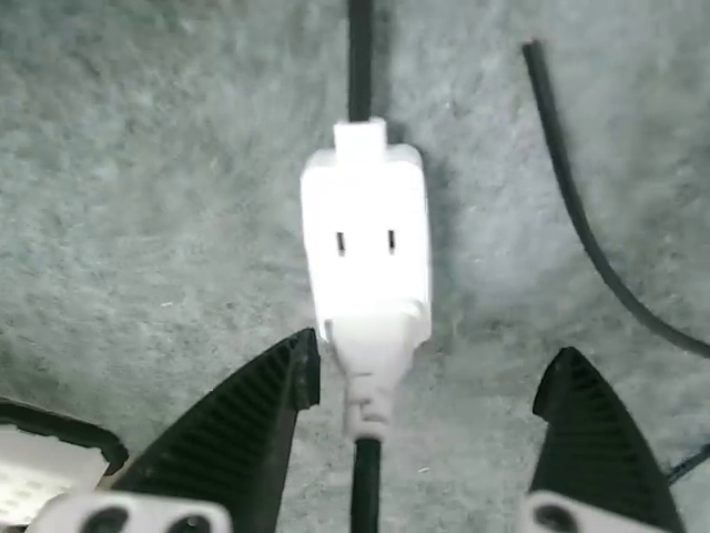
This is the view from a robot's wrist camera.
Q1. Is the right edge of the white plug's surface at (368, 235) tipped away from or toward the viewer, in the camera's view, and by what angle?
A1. toward by 2°

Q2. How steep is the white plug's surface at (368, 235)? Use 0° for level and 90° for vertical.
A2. 9°

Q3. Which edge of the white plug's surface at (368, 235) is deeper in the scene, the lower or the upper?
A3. lower

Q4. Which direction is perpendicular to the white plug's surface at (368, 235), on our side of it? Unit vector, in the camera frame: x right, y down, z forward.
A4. [-0.07, 0.34, -0.94]

